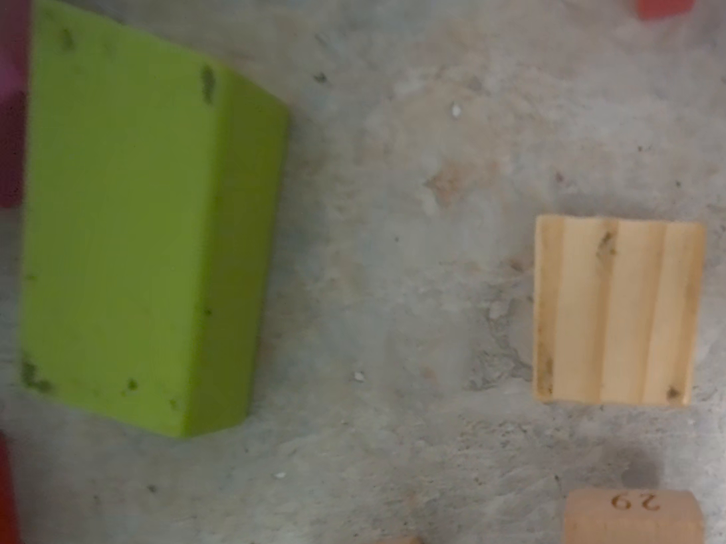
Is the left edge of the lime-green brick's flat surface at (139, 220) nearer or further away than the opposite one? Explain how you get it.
Normal (right, down, forward): (-0.47, -0.06, -0.88)
Result: further away
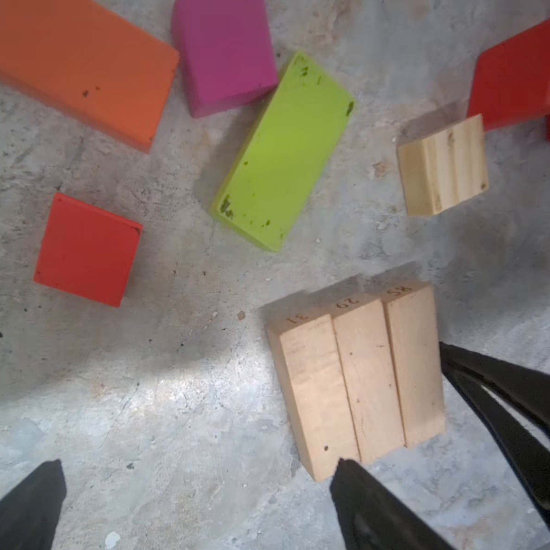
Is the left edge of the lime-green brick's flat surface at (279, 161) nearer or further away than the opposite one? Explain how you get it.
Normal (right, down, forward): (0.42, 0.14, -0.90)
Result: nearer
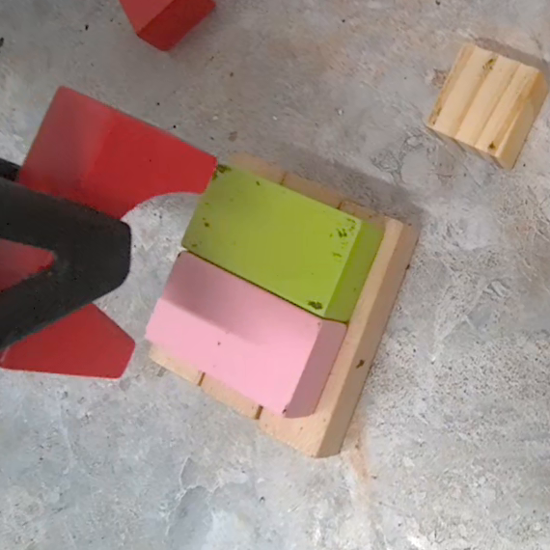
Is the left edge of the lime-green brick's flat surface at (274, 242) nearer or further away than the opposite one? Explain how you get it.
Normal (right, down, forward): (-0.56, -0.18, -0.81)
Result: further away
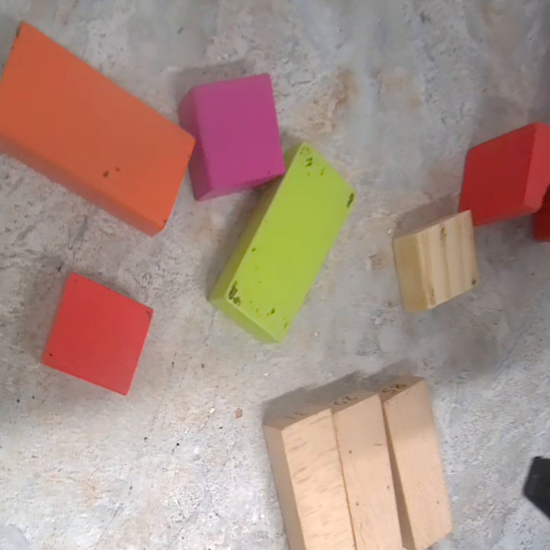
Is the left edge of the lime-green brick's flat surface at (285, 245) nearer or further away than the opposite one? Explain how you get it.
Normal (right, down, forward): (0.53, -0.10, -0.84)
Result: nearer
